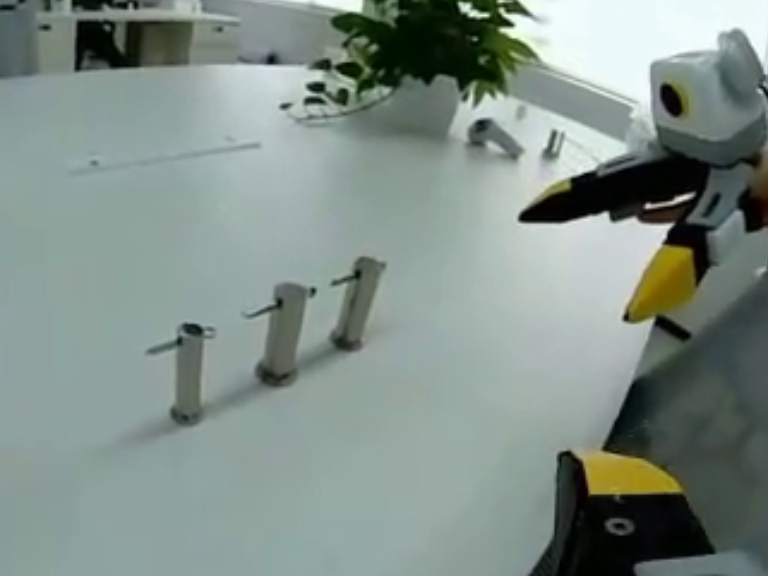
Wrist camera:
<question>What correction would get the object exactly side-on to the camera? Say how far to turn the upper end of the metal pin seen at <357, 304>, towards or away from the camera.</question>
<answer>Turn it away from the camera by 27°</answer>
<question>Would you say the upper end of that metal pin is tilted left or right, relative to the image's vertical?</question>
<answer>Right</answer>
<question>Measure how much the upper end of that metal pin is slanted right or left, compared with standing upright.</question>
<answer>Left by 1°</answer>
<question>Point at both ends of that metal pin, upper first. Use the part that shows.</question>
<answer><369, 258> and <344, 349></answer>
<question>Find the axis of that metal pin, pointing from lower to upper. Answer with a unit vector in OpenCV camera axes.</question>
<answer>x=0.25, y=-0.88, z=-0.41</answer>
